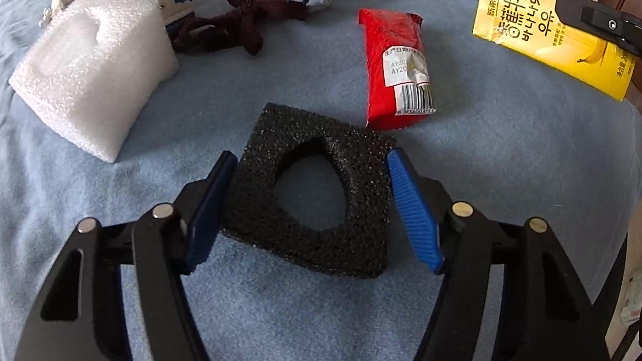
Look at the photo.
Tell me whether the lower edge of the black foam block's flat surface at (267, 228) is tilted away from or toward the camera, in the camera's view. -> toward
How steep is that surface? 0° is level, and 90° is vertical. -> 5 degrees
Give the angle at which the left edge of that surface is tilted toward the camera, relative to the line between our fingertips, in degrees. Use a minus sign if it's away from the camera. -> 5
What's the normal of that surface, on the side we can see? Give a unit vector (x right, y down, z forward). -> (0.13, -0.48, -0.87)
